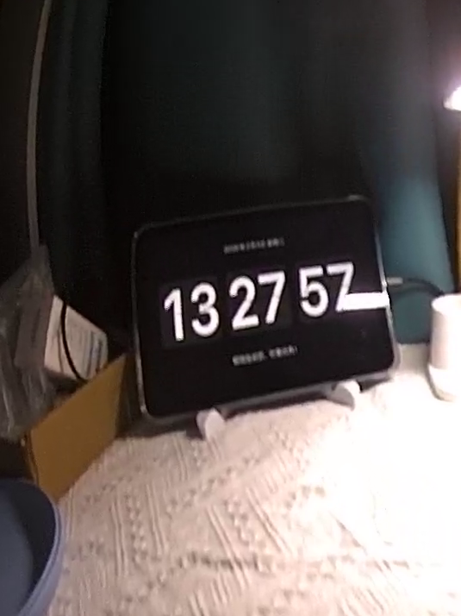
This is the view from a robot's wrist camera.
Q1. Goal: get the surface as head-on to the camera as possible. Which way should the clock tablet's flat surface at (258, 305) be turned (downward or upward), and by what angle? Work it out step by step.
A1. Normal (right, down, forward): (-0.08, -0.27, -0.96)
Result: turn it 16 degrees downward

